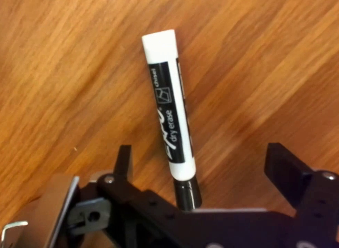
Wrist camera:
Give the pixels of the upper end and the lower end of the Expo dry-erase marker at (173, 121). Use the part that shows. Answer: (158, 31) and (188, 210)
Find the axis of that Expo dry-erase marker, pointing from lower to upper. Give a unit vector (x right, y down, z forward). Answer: x=-0.16, y=-0.92, z=-0.35
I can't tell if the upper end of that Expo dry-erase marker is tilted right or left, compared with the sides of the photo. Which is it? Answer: left
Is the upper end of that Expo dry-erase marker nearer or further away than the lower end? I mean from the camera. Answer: nearer
